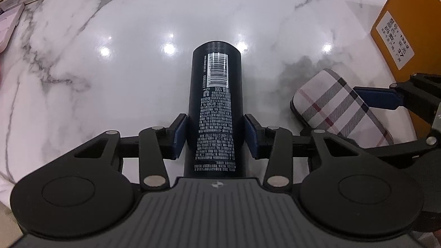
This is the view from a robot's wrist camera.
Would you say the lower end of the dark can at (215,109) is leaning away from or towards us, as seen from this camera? Towards us.
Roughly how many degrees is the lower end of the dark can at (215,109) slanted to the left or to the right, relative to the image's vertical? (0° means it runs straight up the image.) 1° to the left.
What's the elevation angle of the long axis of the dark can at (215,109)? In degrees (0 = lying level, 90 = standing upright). 1°.
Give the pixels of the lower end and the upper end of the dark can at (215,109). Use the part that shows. (214,178) and (216,41)
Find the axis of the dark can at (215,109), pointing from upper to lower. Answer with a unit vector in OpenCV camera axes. x=0.00, y=0.94, z=-0.35
